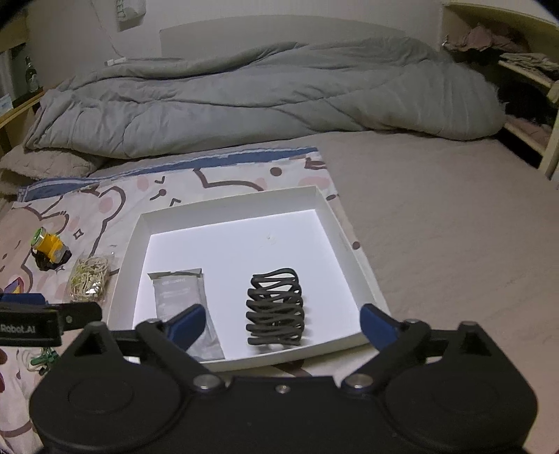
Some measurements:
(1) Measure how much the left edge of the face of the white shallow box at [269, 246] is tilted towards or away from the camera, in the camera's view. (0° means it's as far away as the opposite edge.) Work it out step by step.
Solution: Normal (right, down, forward): x=-0.04, y=-0.74, z=-0.67
Result: 5 degrees away from the camera
